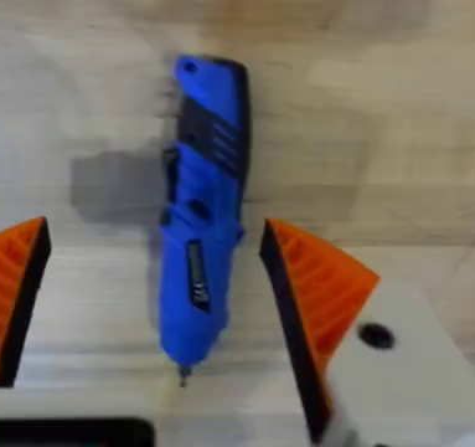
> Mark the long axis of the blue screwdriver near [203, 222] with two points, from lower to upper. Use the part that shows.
[183, 385] and [223, 58]
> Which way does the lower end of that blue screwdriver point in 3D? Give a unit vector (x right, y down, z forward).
[-0.13, 0.97, 0.21]
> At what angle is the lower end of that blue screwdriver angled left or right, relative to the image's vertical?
left by 7 degrees
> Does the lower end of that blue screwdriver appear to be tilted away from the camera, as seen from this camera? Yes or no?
yes
